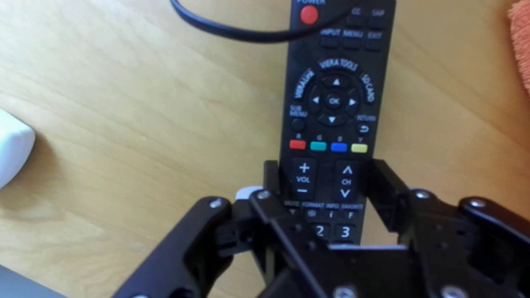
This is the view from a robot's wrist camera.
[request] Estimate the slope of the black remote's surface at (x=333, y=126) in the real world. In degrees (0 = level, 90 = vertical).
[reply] 2 deg.
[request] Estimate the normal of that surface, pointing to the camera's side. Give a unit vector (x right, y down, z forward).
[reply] x=-0.02, y=0.21, z=-0.98
